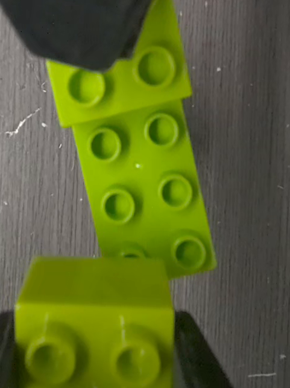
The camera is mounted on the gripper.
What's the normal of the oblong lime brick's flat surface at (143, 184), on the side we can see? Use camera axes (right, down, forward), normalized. [0.09, 0.30, -0.95]
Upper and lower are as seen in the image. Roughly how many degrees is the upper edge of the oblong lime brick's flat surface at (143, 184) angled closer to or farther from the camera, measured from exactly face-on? 16° closer
